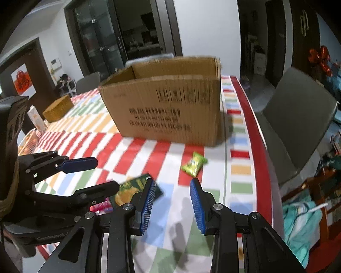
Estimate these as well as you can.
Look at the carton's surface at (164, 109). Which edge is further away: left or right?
The left edge.
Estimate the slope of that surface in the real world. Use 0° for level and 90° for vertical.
87 degrees.
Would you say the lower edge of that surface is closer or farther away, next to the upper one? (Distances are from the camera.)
Farther away.
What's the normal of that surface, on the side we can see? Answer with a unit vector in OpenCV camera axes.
[-0.30, 0.73, -0.62]
